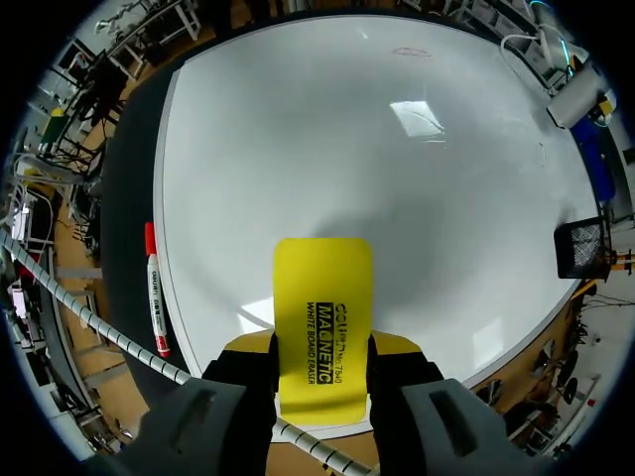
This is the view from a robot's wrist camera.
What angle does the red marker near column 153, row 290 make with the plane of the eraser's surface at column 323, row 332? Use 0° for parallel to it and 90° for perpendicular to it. 3 degrees
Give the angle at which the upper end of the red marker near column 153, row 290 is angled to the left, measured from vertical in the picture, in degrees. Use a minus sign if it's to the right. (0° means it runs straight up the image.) 6
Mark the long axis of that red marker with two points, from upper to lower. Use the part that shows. column 152, row 221 and column 166, row 357
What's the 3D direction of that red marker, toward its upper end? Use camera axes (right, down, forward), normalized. x=-0.09, y=-0.99, z=0.13
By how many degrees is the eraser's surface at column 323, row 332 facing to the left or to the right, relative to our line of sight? right by 3 degrees
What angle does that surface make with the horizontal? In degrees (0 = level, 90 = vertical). 6 degrees
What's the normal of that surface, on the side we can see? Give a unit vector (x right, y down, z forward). x=0.02, y=-0.18, z=-0.98
